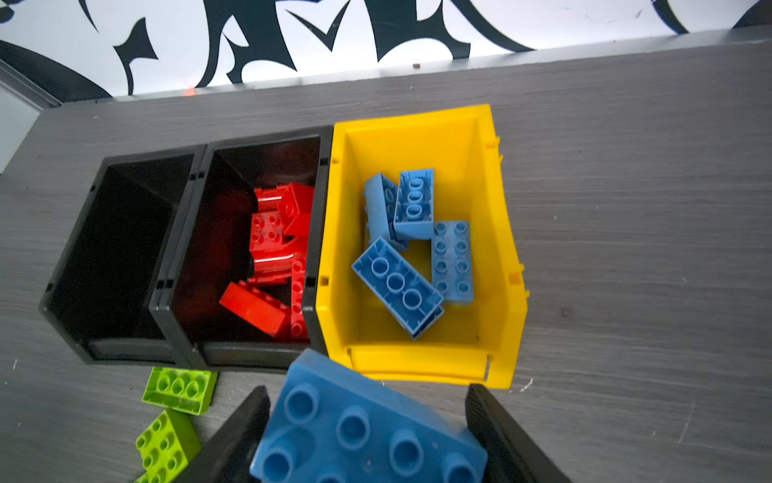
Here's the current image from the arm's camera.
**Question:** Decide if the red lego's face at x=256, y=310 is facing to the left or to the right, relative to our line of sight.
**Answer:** to the left

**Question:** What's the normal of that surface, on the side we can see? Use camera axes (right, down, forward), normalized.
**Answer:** (-0.14, -0.38, -0.91)

